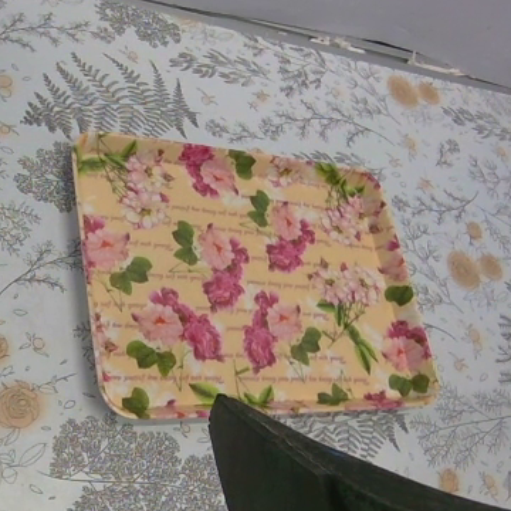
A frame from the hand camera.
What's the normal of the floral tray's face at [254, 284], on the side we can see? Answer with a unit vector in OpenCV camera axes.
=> (0.59, -0.42, -0.69)
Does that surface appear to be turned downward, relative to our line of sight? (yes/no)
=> No.
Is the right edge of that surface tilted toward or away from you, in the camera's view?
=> Away.
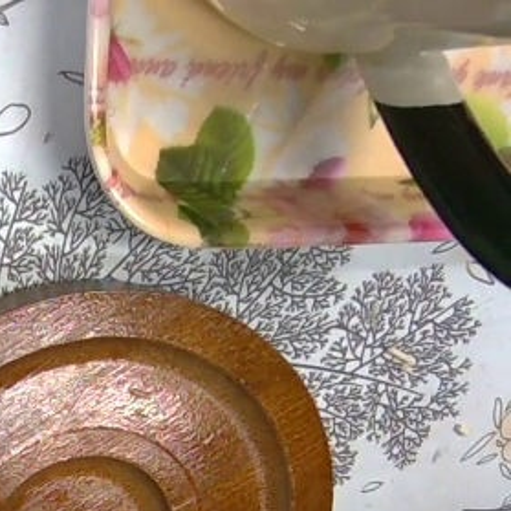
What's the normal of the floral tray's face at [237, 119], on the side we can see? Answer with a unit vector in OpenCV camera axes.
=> (0.57, 0.16, -0.81)
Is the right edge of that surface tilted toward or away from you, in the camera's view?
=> Away.
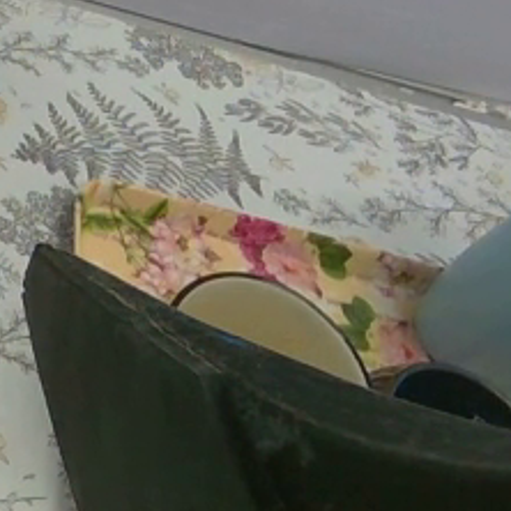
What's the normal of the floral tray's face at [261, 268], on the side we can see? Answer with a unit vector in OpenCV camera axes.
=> (0.54, -0.52, -0.67)
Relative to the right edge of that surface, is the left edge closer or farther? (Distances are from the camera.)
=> Closer.
